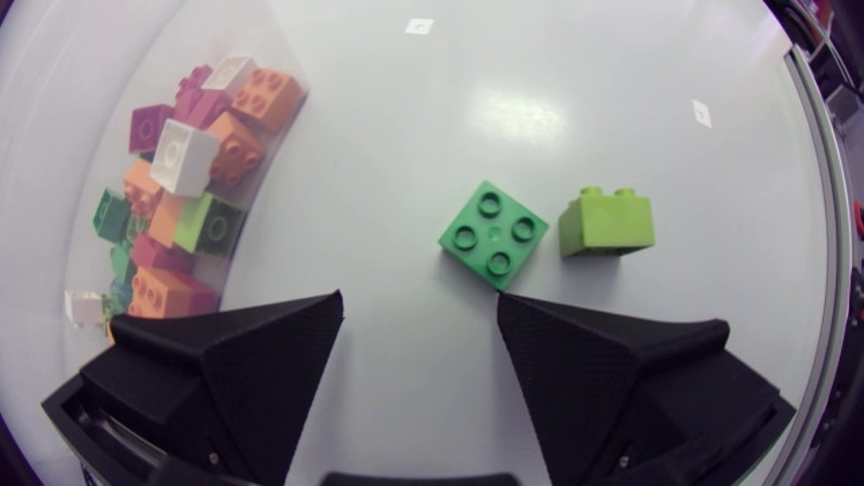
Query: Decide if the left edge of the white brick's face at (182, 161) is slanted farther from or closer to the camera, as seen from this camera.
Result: closer
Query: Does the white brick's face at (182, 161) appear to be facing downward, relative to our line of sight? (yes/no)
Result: yes
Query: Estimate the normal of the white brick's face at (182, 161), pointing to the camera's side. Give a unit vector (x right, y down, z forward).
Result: (0.95, 0.30, -0.05)
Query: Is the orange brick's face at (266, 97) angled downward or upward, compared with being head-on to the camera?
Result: down
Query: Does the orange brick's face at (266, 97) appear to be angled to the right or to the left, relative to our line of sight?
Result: right
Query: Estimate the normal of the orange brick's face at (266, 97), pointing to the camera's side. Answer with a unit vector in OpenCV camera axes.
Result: (0.95, 0.29, -0.08)
